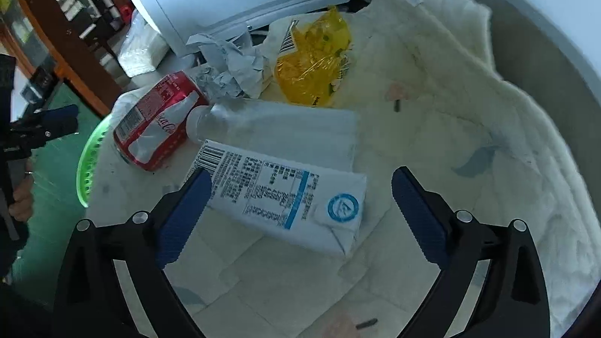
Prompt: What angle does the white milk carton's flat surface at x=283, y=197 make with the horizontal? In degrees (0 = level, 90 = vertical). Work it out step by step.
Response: Normal (right, down, forward): (-0.24, -0.32, -0.92)
Up: (-0.25, -0.36, -0.90)
Result: 3 degrees

